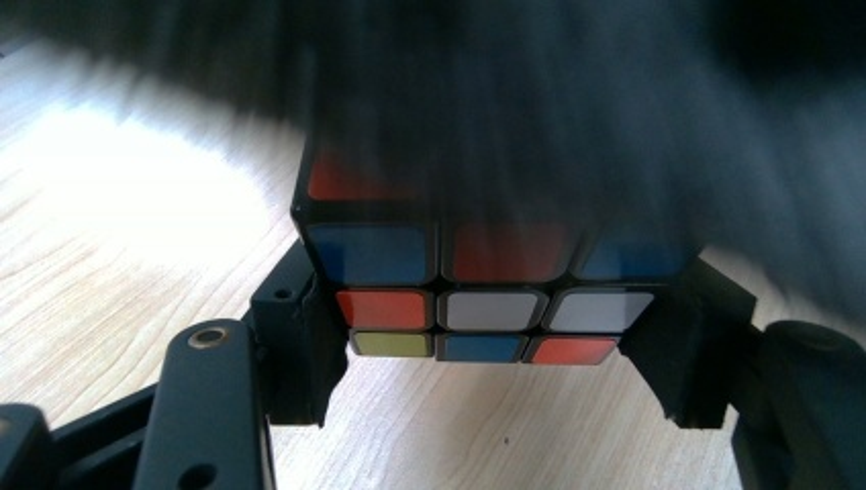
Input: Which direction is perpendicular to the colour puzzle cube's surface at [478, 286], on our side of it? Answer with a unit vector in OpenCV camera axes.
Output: (-0.02, 0.72, -0.70)
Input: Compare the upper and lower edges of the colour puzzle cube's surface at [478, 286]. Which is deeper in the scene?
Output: lower
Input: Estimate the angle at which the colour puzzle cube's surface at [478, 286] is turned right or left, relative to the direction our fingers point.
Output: 1 deg left
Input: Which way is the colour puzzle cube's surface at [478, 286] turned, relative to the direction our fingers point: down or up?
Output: down
